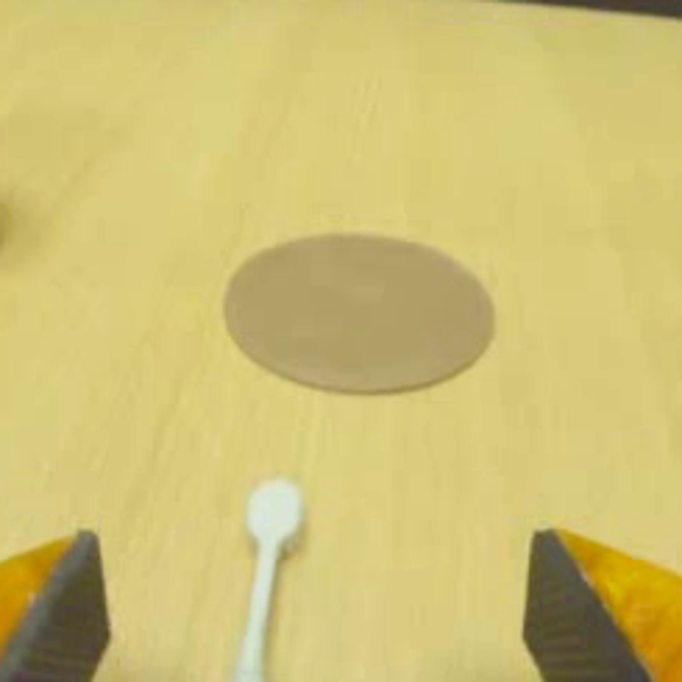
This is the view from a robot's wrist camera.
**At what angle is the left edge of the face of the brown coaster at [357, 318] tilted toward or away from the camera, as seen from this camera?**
toward by 6 deg

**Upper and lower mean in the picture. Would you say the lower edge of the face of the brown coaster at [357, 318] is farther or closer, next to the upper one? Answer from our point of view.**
closer

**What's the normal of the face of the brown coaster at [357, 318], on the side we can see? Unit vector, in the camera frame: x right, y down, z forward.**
[0.06, -0.73, -0.69]

